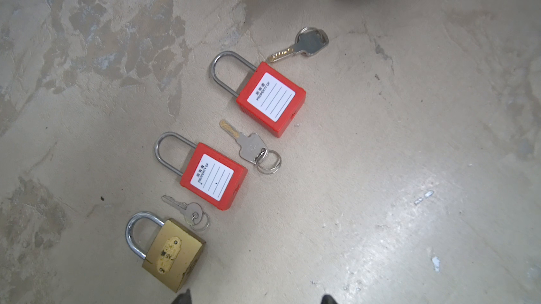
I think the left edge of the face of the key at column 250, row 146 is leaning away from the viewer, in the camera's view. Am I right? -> Yes
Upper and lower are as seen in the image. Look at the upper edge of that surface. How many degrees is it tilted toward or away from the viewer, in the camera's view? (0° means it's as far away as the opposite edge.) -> 10 degrees away
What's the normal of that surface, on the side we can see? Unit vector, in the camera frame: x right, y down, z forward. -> (-0.12, -0.15, -0.98)
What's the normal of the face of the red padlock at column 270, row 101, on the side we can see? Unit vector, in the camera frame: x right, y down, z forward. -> (-0.08, -0.18, -0.98)
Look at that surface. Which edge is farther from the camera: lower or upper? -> Upper
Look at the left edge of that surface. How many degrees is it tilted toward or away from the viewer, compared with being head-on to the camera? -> 5 degrees away
